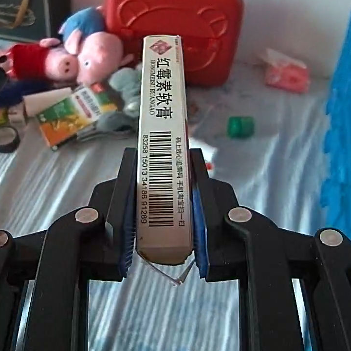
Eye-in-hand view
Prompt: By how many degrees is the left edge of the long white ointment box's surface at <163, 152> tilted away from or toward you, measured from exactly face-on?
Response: 3 degrees away

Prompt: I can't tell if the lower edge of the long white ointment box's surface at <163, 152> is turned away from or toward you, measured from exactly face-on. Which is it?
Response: toward

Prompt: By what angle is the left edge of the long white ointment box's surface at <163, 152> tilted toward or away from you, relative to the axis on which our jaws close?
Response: 3 degrees away

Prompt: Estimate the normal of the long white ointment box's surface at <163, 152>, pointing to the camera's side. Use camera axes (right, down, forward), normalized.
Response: x=-0.02, y=-0.41, z=-0.91

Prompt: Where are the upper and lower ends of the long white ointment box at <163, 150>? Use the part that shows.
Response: <162, 35> and <164, 265>

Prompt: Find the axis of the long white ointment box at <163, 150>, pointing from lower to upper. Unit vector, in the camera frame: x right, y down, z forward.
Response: x=-0.03, y=-0.91, z=0.41

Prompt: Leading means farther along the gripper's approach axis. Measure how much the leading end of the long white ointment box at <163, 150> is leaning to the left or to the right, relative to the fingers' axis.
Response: 0 degrees

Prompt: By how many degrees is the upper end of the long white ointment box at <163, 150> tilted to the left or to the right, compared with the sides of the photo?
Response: 0 degrees

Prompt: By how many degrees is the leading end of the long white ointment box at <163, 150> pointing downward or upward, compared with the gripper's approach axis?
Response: 32 degrees up

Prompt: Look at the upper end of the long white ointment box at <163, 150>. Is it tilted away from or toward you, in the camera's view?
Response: away

